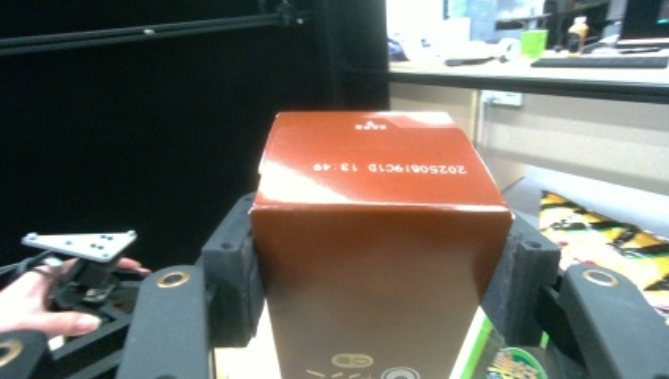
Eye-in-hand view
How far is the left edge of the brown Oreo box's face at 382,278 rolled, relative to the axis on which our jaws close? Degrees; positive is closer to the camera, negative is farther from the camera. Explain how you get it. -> Normal (right, down, forward): x=0.00, y=0.52, z=-0.85
Line between the fingertips: x=1.00, y=0.01, z=0.01
Result: 0
